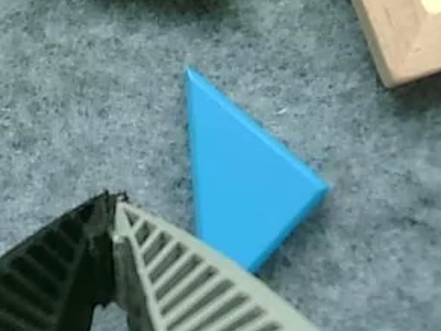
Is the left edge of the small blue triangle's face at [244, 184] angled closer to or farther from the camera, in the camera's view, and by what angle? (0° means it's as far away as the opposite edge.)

2 deg farther from the camera

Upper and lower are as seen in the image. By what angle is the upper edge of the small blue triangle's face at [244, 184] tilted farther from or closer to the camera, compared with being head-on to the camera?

0 deg

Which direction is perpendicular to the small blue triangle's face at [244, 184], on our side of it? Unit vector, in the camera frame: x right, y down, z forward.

(-0.07, -0.03, -1.00)

